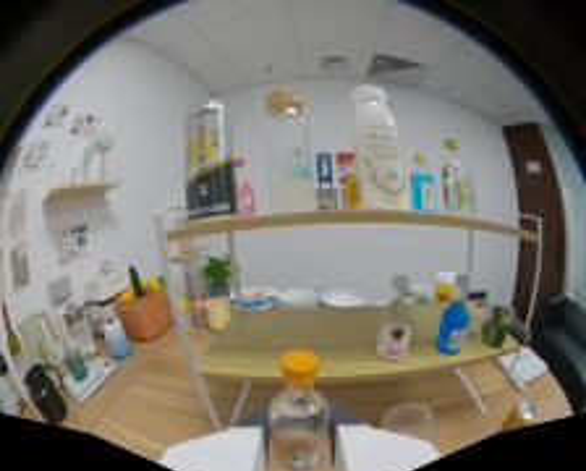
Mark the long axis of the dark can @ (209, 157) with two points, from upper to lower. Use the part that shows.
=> (209, 101) and (212, 216)
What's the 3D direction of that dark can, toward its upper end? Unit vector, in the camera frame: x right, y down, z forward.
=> [-0.07, -0.99, -0.08]
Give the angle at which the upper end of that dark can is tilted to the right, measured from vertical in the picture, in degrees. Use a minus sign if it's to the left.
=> -1
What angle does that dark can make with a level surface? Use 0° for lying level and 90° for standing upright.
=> 90 deg
